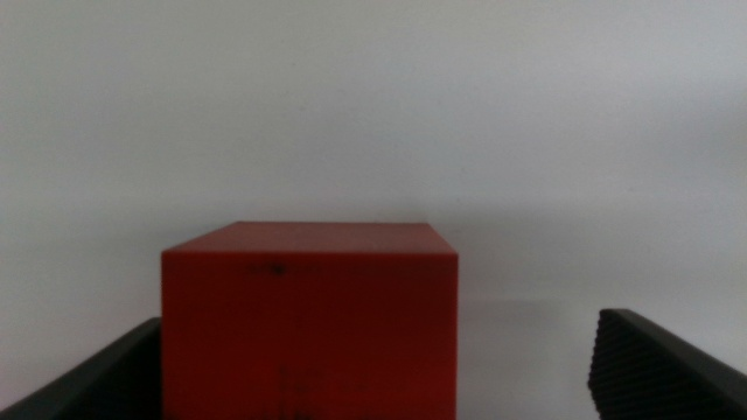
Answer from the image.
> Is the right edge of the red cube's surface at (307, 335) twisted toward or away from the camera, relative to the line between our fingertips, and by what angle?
away from the camera by 2 deg
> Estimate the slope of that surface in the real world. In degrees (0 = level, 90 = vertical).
1 deg
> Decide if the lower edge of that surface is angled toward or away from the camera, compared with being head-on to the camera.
away from the camera
